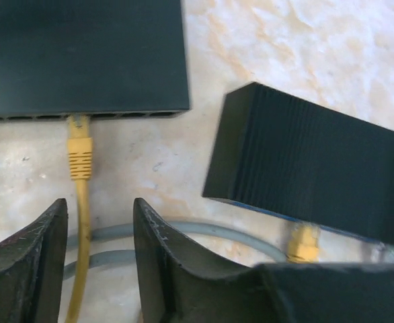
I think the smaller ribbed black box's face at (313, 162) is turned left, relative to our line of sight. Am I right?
Nope.
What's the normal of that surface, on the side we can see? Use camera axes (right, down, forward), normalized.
[0.44, -0.05, -0.90]
